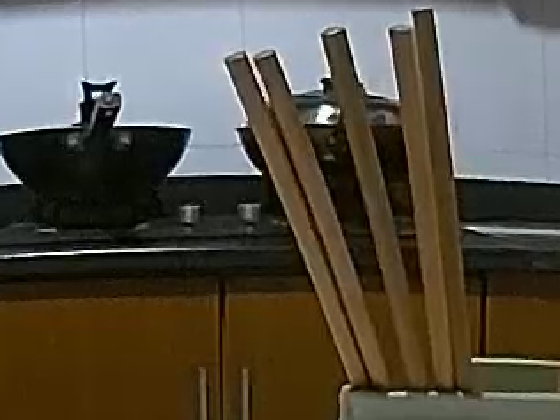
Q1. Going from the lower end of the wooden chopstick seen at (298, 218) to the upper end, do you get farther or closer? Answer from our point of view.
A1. closer

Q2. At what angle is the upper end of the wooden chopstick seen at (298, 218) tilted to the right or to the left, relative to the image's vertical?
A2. to the left by 21 degrees

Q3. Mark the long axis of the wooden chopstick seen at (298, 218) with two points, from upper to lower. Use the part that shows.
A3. (232, 53) and (360, 386)

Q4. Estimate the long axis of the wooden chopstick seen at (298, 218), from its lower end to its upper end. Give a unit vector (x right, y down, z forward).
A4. (-0.33, -0.86, -0.40)

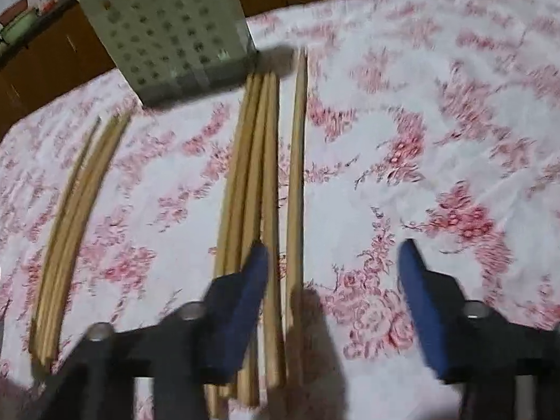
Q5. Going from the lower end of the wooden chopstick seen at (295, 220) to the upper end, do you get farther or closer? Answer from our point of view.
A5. farther

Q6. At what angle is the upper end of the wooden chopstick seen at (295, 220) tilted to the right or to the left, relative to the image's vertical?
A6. to the right by 1 degree

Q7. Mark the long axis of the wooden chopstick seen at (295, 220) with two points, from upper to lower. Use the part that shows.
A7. (302, 53) and (294, 386)

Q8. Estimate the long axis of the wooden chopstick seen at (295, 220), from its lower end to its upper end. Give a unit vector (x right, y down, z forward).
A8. (0.05, -0.83, 0.55)

